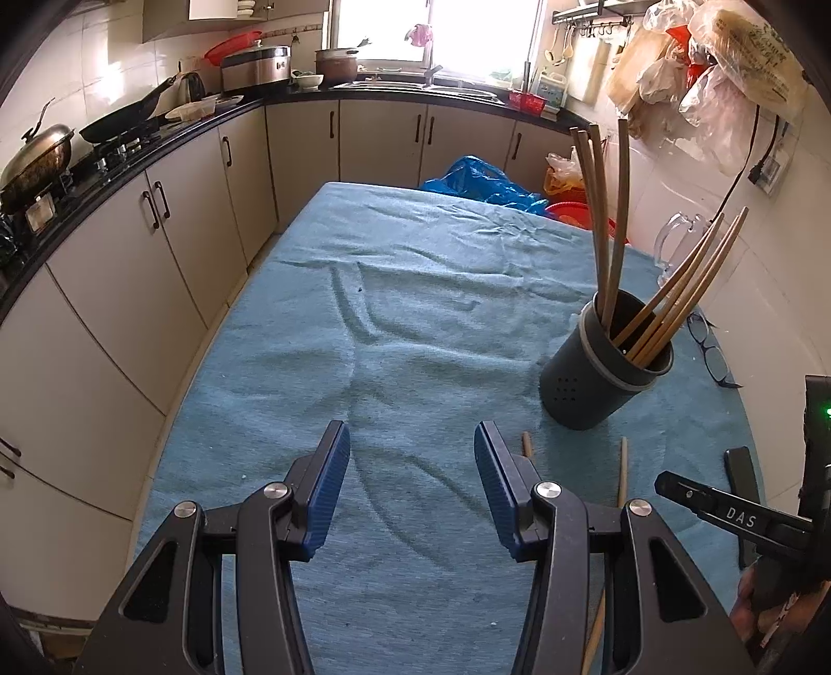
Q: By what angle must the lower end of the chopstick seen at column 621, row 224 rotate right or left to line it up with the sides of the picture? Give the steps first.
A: Ends: lower column 604, row 331; upper column 623, row 117
Result: Turn it right by 5°
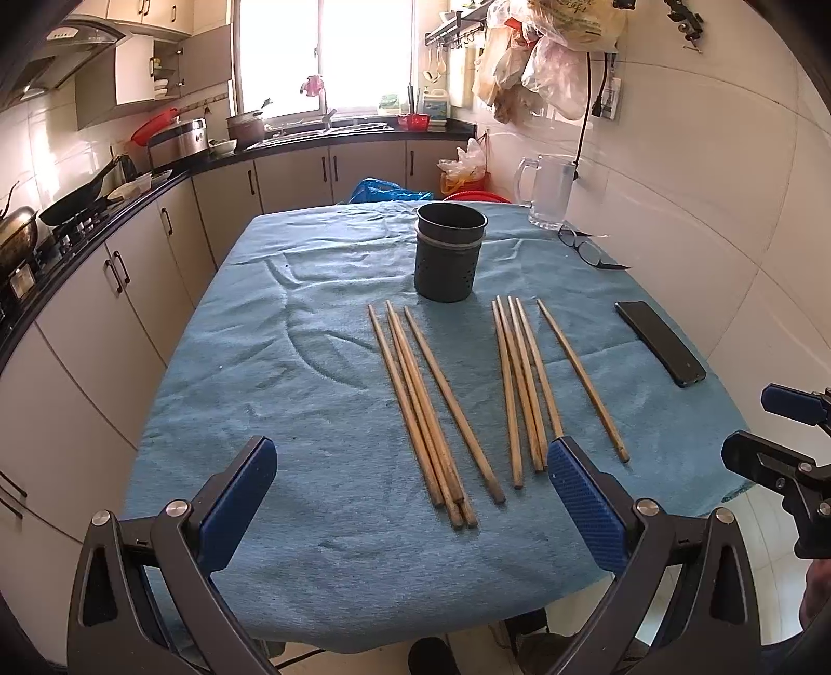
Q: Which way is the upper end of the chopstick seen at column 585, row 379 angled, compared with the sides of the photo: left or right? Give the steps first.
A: Ends: upper column 537, row 299; lower column 626, row 463
Result: Left
